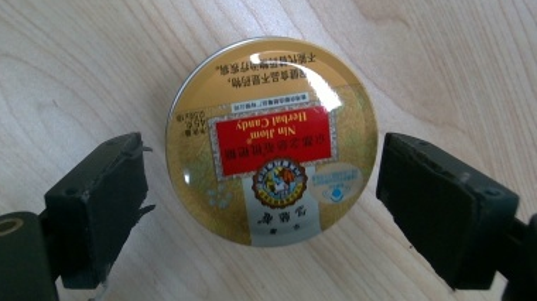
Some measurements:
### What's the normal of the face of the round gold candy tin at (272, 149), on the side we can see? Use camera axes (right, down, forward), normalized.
x=0.19, y=0.24, z=-0.95

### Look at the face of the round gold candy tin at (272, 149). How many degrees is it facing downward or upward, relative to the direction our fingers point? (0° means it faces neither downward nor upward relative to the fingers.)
7° upward

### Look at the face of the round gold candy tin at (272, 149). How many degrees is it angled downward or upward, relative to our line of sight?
14° downward

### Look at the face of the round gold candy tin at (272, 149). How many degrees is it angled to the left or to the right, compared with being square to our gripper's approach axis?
5° to the right

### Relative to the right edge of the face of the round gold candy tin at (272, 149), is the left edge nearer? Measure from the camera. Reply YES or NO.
YES

